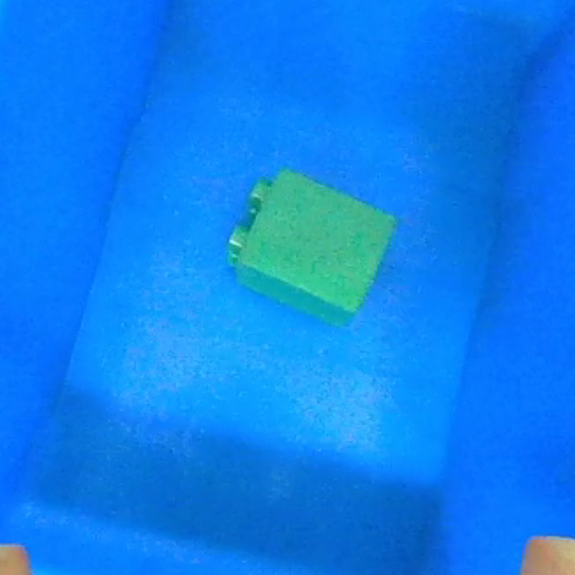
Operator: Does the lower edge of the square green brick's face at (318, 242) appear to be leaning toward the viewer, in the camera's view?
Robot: yes
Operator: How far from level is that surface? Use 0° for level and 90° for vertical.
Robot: 3 deg
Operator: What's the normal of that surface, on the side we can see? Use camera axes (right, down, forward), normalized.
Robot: (0.04, -0.15, -0.99)
